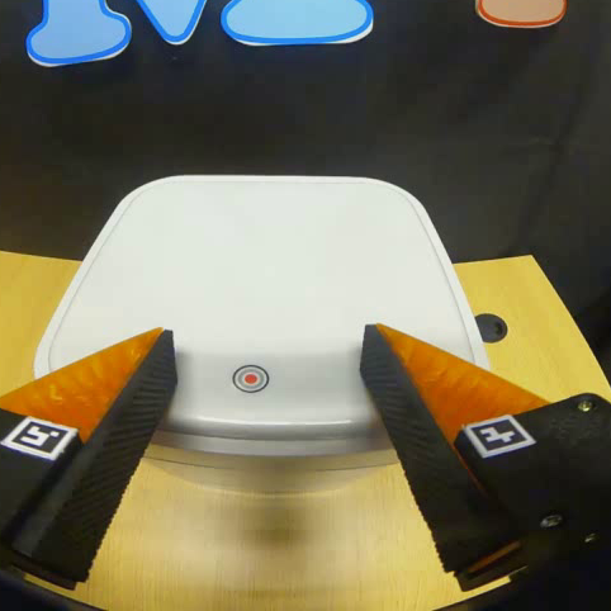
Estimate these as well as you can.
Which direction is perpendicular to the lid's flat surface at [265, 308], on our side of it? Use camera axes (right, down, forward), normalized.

[0.03, -0.61, -0.79]

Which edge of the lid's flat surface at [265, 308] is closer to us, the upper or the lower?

Lower

